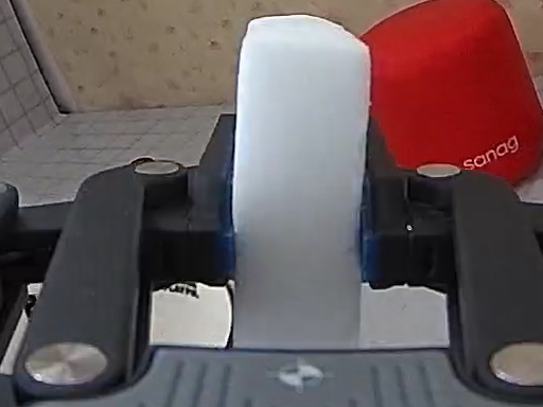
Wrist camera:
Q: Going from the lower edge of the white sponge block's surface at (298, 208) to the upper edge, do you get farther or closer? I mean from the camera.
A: closer
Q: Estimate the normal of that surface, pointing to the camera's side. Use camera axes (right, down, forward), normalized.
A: x=-0.02, y=0.19, z=-0.98
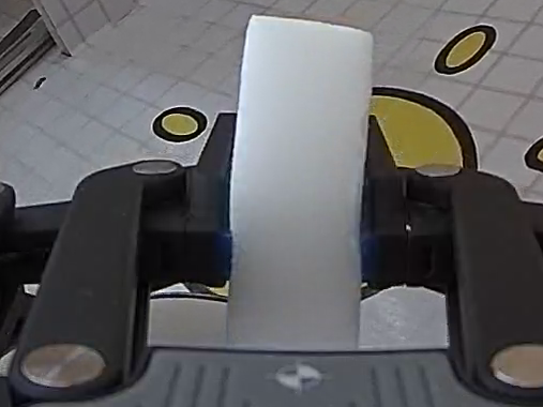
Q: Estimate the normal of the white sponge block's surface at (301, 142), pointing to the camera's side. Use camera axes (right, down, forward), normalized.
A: x=0.03, y=0.02, z=-1.00
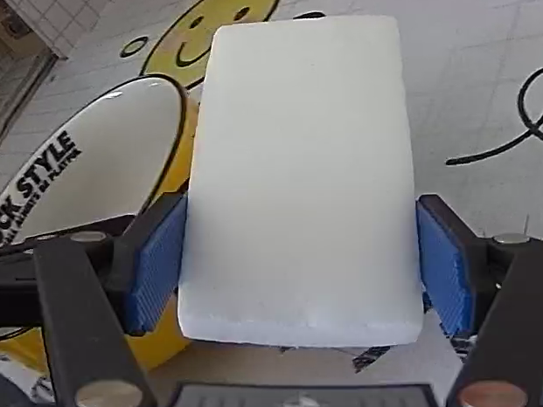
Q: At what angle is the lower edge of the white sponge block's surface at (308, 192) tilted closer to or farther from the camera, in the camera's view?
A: closer to the camera by 26°
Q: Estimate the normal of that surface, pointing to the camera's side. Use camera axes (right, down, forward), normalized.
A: x=-0.13, y=-0.42, z=-0.90
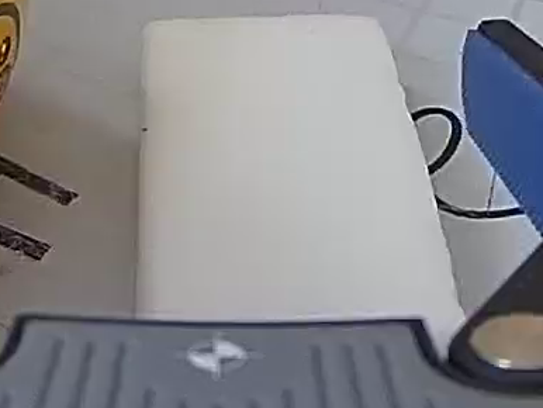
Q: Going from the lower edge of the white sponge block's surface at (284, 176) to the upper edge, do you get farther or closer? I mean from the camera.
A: farther
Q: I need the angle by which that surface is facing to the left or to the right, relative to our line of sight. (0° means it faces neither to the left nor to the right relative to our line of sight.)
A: to the right by 4°
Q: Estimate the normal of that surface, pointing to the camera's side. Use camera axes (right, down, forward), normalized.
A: x=0.04, y=-0.69, z=-0.72
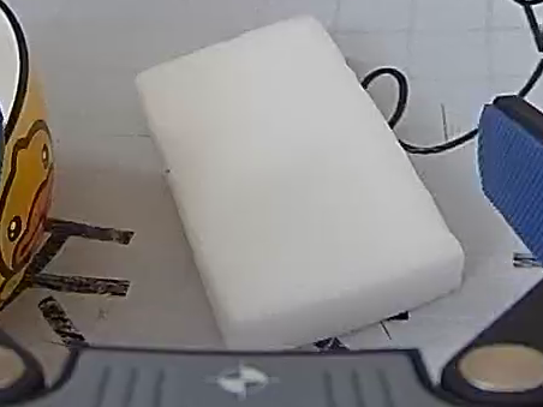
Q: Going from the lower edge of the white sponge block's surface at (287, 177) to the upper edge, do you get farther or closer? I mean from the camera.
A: farther
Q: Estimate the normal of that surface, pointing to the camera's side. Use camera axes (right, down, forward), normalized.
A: x=-0.16, y=-0.59, z=-0.79
